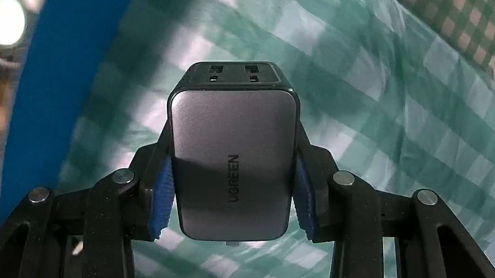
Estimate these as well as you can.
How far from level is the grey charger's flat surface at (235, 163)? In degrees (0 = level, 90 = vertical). 6°
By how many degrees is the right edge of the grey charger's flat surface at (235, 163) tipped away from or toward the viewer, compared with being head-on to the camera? Away from the viewer by 2°
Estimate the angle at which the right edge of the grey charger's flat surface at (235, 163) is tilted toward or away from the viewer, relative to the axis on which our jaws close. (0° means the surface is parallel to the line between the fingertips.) Away from the viewer by 1°
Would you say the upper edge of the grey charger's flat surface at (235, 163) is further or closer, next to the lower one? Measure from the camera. Closer
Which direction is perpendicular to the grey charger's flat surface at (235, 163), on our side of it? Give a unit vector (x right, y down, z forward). x=0.07, y=0.34, z=-0.94
